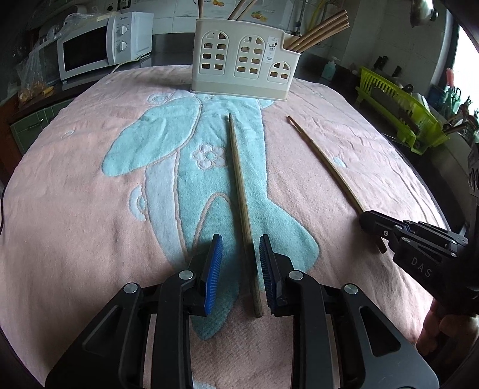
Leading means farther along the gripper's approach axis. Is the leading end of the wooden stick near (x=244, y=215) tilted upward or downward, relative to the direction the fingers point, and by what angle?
37° up
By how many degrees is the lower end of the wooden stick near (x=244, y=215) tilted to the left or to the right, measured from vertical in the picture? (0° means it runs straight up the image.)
8° right
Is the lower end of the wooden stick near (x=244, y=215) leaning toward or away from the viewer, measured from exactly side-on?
Toward
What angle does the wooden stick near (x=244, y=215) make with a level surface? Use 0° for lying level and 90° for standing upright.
1°
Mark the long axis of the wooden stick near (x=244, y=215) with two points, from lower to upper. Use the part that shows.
(x=258, y=317) and (x=229, y=113)
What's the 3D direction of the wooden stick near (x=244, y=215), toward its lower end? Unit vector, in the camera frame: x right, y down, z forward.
x=0.11, y=0.80, z=-0.60
